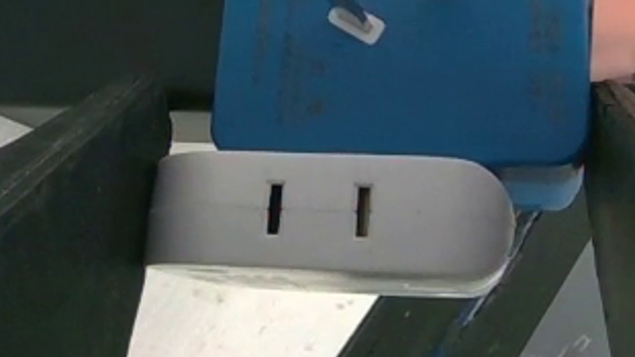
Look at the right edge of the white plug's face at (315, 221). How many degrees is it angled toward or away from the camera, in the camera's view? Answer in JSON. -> {"direction": "toward", "degrees": 10}
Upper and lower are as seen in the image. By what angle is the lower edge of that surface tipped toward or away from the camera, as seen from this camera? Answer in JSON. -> {"direction": "toward", "degrees": 3}
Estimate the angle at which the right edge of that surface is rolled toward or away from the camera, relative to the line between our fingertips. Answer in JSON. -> {"direction": "toward", "degrees": 4}
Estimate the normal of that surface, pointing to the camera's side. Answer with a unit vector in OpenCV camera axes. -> x=-0.18, y=-0.10, z=-0.98
